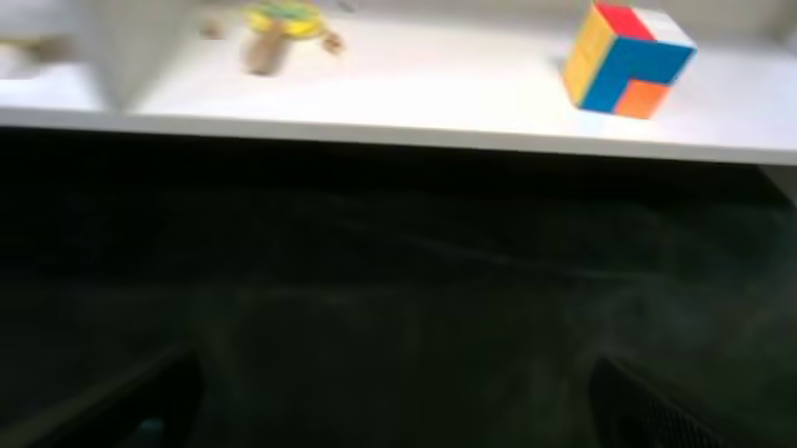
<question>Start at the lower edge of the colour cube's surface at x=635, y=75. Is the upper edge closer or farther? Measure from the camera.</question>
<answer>closer</answer>
